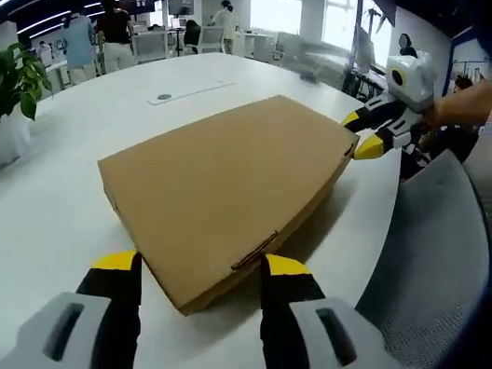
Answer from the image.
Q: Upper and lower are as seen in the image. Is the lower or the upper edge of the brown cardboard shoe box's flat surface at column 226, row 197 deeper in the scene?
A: upper
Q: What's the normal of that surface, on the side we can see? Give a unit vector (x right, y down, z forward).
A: [0.14, -0.69, -0.71]
